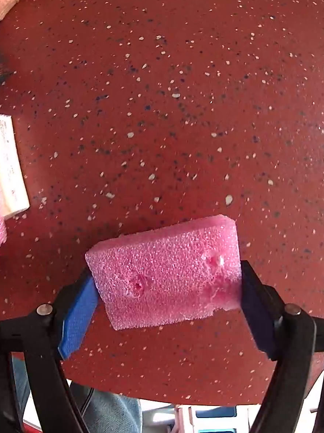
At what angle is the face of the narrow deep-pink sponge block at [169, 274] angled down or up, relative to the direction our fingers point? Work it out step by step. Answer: Normal (right, down, forward): x=-0.06, y=0.15, z=-0.99
Fingers: x=0.02, y=-0.30, z=0.95
Result: 9° up.
